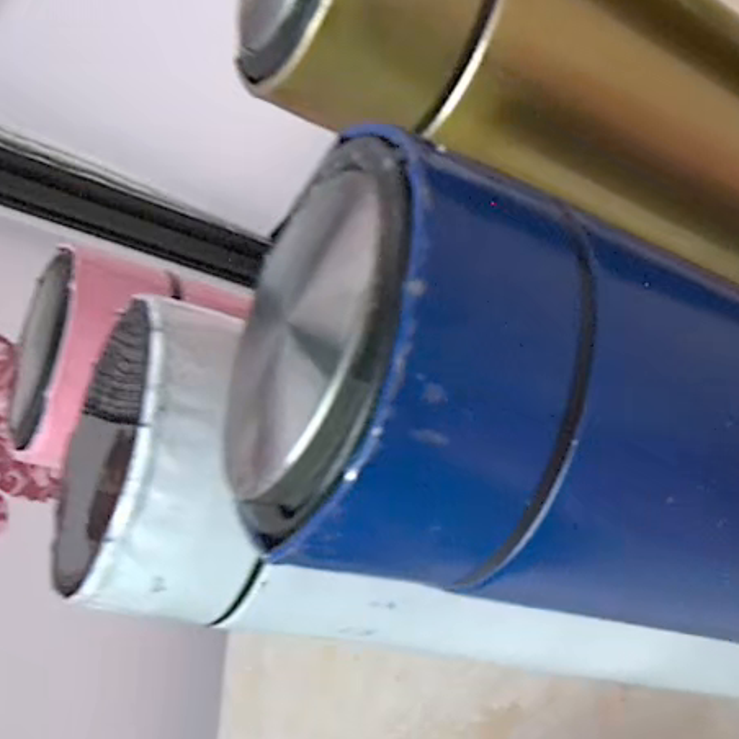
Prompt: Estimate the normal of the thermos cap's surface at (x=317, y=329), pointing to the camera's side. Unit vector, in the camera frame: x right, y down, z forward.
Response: [-0.87, -0.31, -0.38]

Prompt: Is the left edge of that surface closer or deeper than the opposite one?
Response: deeper

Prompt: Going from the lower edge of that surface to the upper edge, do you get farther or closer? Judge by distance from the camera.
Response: farther

